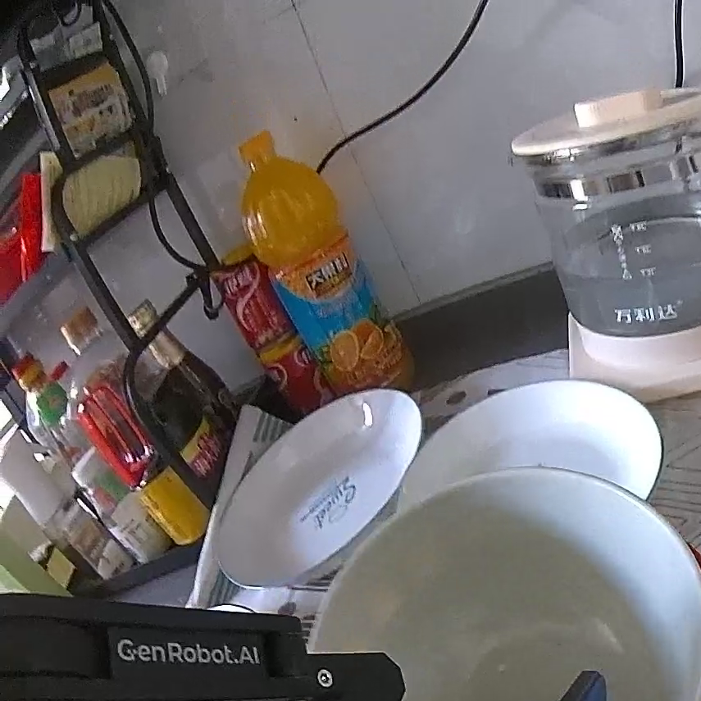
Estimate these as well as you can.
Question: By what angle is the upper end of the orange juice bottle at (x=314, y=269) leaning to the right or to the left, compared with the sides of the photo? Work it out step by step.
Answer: Ends: upper (x=253, y=136); lower (x=385, y=401)
Result: To the left by 26°

